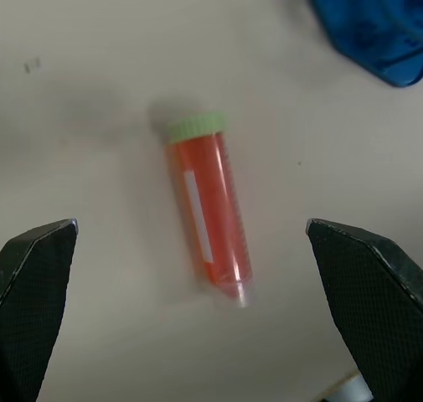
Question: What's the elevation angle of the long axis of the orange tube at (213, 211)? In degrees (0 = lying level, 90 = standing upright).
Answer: 2 deg

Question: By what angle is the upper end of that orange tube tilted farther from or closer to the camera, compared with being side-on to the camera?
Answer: 8 deg closer to the camera

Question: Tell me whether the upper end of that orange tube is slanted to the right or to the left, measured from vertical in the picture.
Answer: To the left

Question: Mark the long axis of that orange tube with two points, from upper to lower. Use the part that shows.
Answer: (191, 117) and (235, 307)

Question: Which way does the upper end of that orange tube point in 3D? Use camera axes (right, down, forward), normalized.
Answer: (-0.22, -0.97, -0.09)

